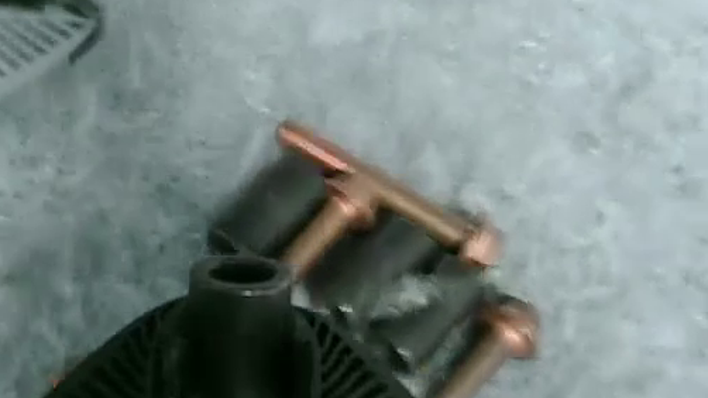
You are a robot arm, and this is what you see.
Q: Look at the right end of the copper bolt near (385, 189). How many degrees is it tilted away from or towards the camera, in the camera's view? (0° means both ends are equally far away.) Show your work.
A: Ends: right (498, 256); left (279, 125)
Axis, left to right (right, down, forward): [0.85, 0.52, -0.07]
Result: 2° towards.
